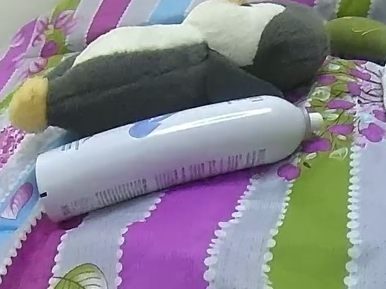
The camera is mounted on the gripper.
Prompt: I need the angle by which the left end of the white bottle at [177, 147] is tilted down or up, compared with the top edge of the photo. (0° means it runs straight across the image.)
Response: Down by 15 degrees

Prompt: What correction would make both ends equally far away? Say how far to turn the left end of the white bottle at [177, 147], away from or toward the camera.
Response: Turn it away from the camera by 7 degrees

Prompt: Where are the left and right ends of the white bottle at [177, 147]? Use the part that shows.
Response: [39, 194] and [321, 118]

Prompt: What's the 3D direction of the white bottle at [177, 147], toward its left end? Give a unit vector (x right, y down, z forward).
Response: (-0.96, 0.22, -0.14)

